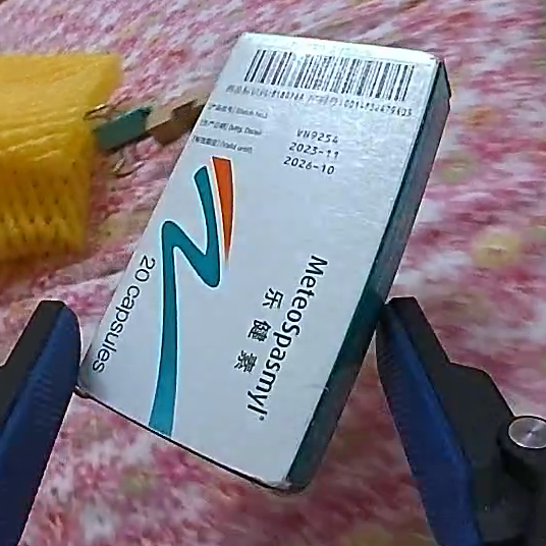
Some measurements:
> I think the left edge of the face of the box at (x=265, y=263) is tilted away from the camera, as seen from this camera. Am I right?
Yes
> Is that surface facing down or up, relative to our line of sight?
Up
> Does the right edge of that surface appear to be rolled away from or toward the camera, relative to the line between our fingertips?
Toward
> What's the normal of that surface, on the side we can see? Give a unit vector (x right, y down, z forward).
(-0.32, -0.29, -0.90)
